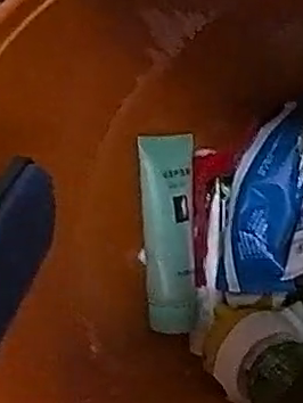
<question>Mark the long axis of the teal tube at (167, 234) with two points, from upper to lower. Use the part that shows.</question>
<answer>(164, 133) and (172, 335)</answer>
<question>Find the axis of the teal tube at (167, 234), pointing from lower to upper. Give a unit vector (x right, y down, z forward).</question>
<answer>x=-0.02, y=-1.00, z=-0.10</answer>
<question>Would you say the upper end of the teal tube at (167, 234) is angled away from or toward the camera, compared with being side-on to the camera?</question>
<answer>Toward the camera</answer>
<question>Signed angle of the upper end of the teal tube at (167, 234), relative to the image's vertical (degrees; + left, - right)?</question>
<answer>2</answer>
